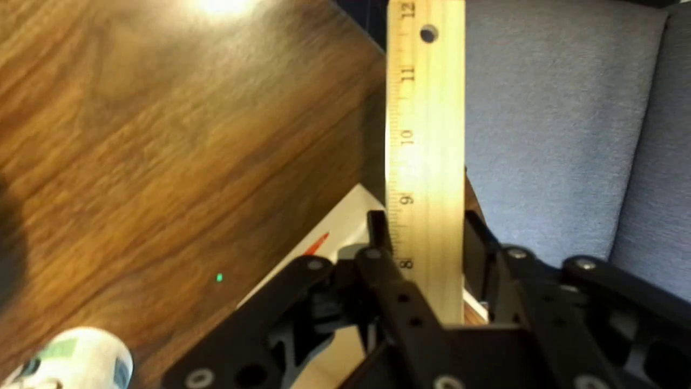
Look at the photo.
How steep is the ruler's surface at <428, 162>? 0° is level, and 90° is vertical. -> 15°
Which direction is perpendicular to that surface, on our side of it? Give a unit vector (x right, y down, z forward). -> x=0.05, y=0.01, z=-1.00
